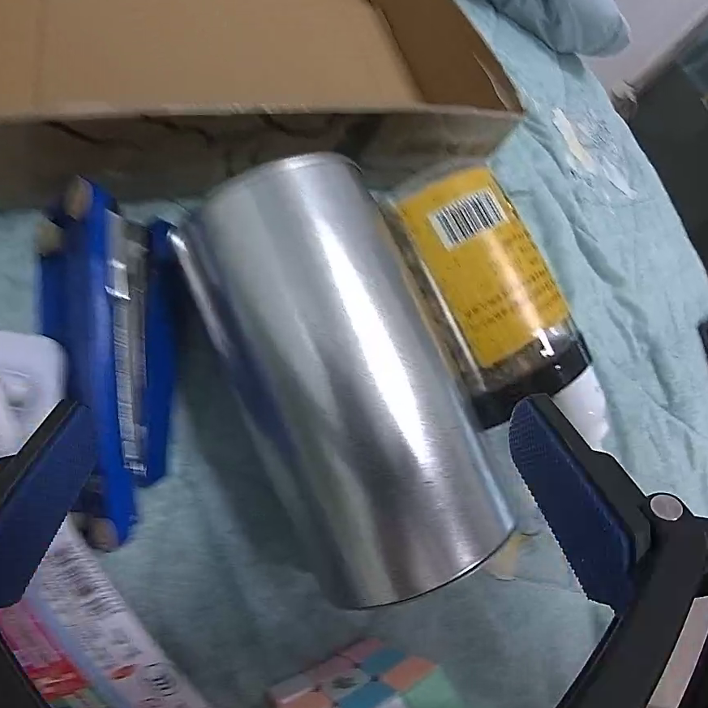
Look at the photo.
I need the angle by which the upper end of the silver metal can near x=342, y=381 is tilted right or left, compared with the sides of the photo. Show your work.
Ends: upper x=260, y=166; lower x=425, y=592
Result: 21° left.
